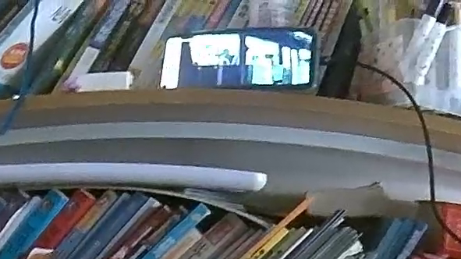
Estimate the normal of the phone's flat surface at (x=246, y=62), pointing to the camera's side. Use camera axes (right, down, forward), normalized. (-0.33, -0.34, -0.88)
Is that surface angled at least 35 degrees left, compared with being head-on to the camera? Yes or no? No
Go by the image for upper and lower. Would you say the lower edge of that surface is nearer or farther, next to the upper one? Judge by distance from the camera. Nearer
